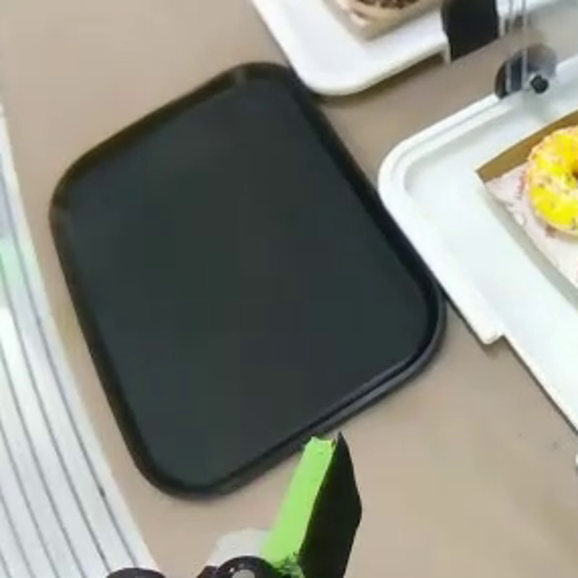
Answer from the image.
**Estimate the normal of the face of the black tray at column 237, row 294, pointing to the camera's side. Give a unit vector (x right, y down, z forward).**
[-0.28, -0.43, -0.86]

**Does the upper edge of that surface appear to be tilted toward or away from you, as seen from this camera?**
Away from me.

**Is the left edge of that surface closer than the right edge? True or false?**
False.

